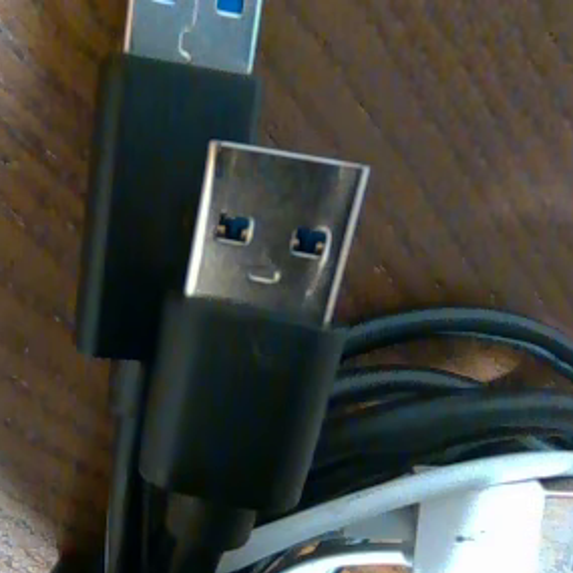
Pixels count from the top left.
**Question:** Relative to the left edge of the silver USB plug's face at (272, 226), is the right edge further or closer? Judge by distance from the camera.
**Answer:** further

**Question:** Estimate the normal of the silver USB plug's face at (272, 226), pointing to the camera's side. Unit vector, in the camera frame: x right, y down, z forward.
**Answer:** (0.20, 0.13, -0.97)

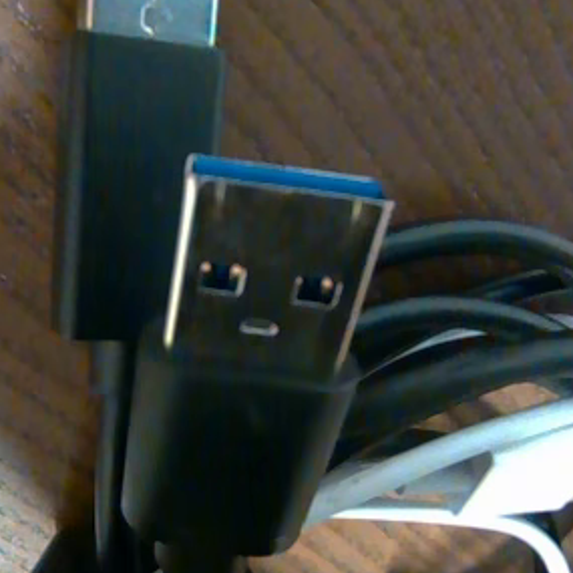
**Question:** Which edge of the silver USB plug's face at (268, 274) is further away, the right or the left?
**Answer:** the right edge

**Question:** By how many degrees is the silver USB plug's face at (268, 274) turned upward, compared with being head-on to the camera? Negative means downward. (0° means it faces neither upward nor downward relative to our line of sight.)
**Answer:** -22

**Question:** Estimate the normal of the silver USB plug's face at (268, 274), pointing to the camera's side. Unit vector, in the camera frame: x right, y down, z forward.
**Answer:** (0.20, 0.38, -0.90)

